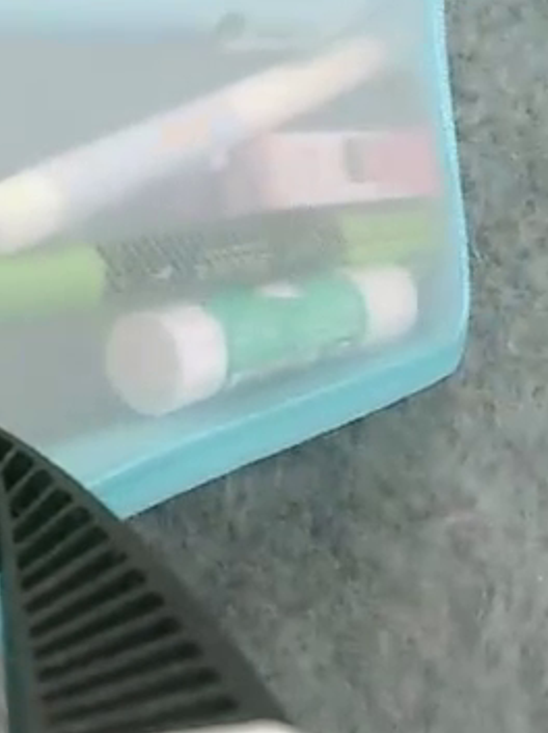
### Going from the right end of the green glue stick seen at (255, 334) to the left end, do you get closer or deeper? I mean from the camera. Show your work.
Ends: left (107, 373); right (418, 291)
Axis, right to left (right, down, forward): [-0.76, 0.23, -0.61]
Result: closer

